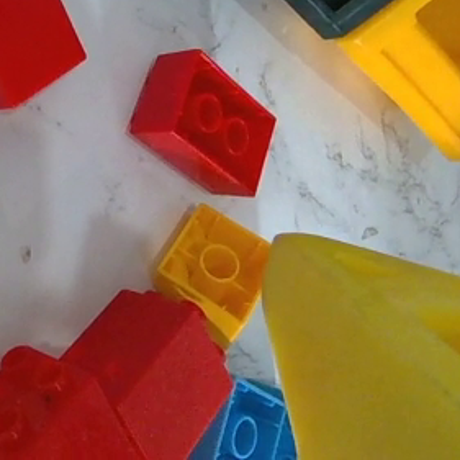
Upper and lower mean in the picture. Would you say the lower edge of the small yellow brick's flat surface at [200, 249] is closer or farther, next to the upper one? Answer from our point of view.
closer

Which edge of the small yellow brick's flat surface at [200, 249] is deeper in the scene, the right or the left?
the right edge

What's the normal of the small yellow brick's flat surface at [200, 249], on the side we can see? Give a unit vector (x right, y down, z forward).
(0.17, -0.39, -0.91)

